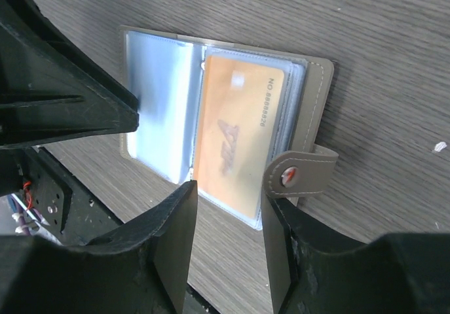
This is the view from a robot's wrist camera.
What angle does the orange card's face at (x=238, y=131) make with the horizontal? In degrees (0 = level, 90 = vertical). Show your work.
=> Normal (right, down, forward): [-0.60, 0.21, -0.77]
Up: [-0.55, 0.24, -0.80]
Result: 3°.
